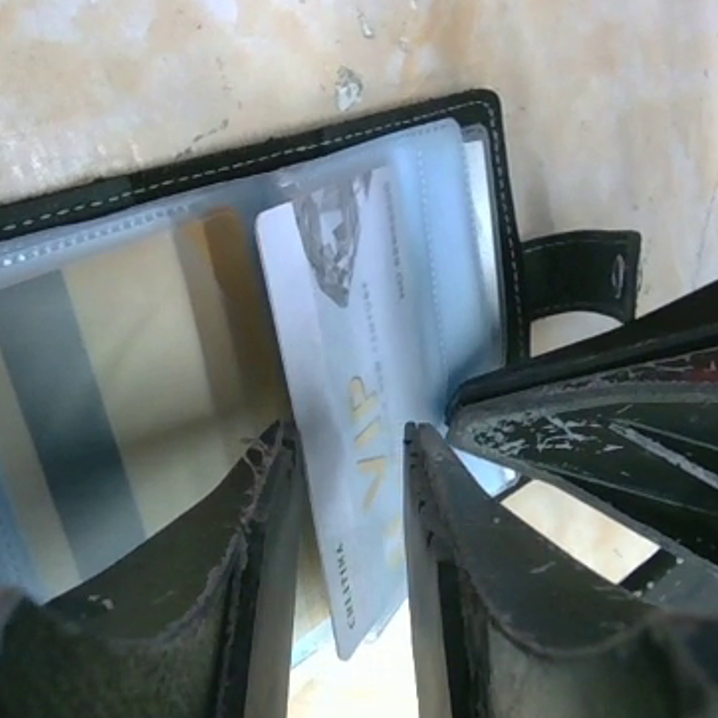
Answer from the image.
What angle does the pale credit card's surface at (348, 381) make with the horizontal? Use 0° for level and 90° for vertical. 13 degrees
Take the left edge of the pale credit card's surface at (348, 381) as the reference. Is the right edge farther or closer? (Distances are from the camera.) Farther
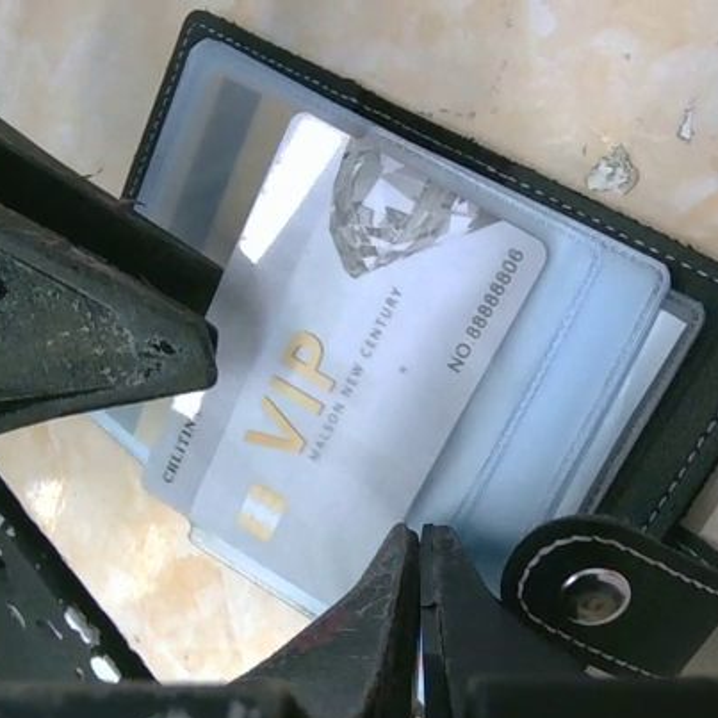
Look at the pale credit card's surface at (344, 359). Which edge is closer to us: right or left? The right edge
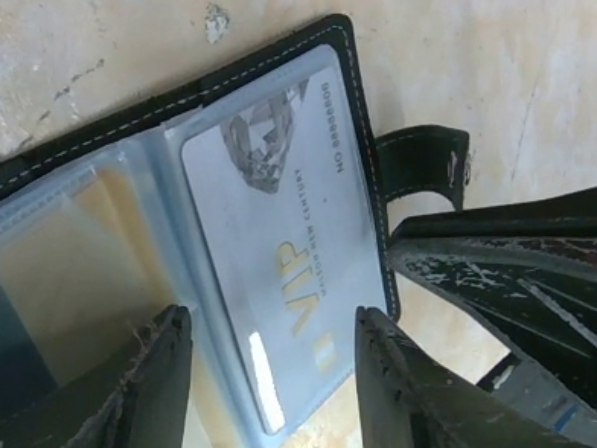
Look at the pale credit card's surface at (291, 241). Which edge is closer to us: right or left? The left edge
